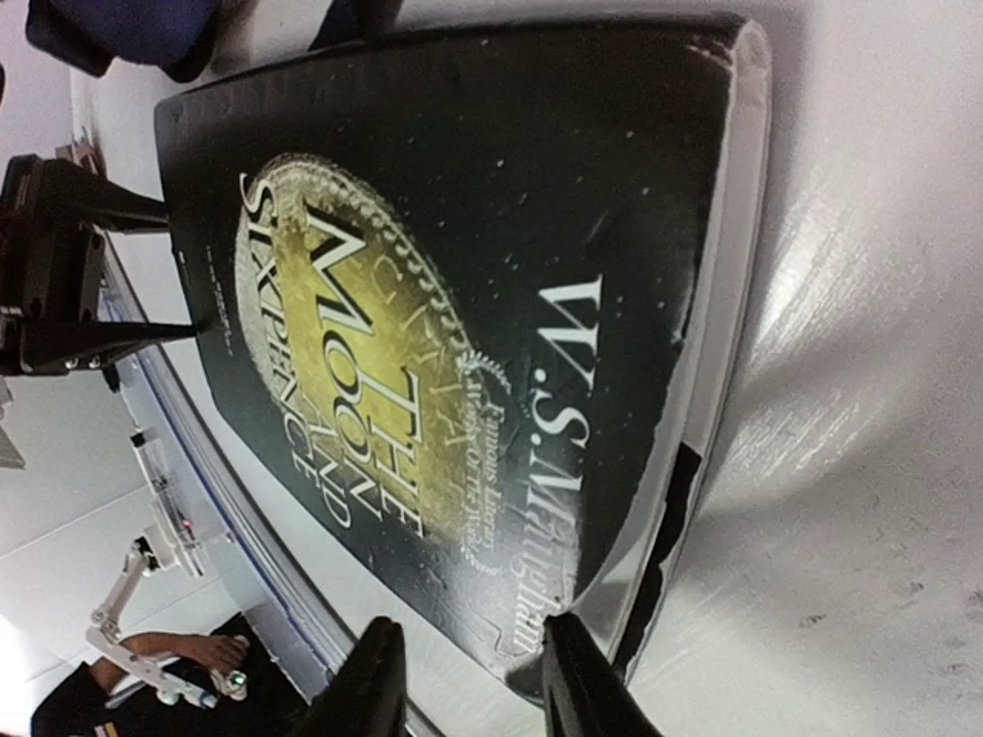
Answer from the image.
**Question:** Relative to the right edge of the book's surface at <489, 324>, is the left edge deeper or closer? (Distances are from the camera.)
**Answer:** deeper

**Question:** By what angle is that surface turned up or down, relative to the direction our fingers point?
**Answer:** 1° down

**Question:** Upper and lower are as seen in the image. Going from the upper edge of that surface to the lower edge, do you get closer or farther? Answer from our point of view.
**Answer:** farther

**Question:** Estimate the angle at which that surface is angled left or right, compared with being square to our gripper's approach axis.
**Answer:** 41° left

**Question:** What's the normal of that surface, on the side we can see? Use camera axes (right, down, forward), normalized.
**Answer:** [-0.64, 0.36, -0.68]

